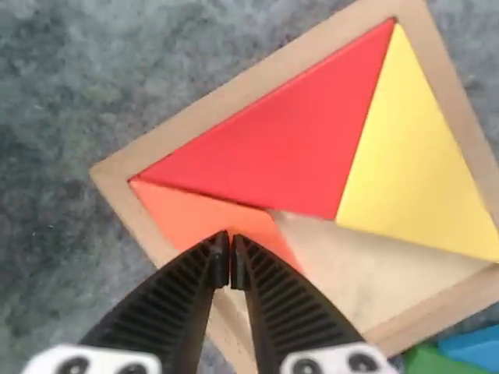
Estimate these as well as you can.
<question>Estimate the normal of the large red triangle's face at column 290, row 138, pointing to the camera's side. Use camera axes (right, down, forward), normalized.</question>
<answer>[0.01, 0.21, -0.98]</answer>
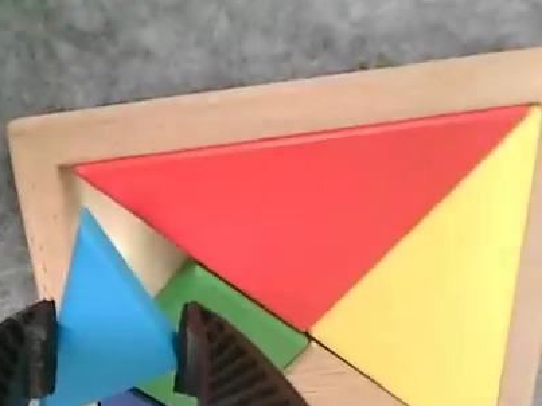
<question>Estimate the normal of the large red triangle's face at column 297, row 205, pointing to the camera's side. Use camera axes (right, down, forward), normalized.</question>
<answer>[0.25, 0.31, -0.92]</answer>
